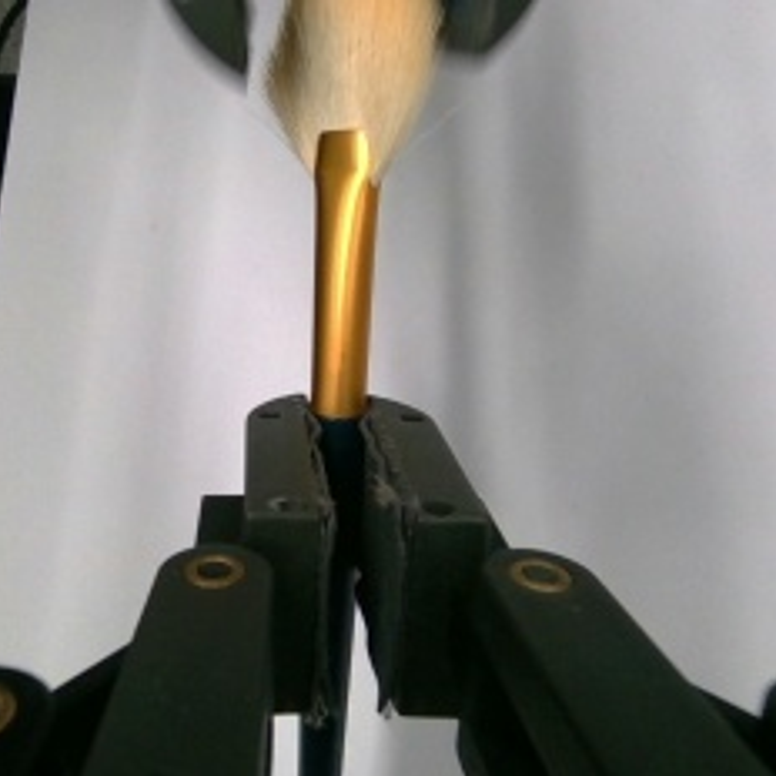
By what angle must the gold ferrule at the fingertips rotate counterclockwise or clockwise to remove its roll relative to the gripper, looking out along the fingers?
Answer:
0 deg
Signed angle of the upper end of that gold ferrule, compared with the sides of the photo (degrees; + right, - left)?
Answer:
2
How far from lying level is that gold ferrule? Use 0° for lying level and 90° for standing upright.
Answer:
36 deg
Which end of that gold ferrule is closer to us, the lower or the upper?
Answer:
Upper
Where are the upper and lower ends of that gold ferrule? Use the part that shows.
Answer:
(x=350, y=131) and (x=338, y=417)
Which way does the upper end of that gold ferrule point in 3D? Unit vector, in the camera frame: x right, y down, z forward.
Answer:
x=0.06, y=-0.95, z=-0.31
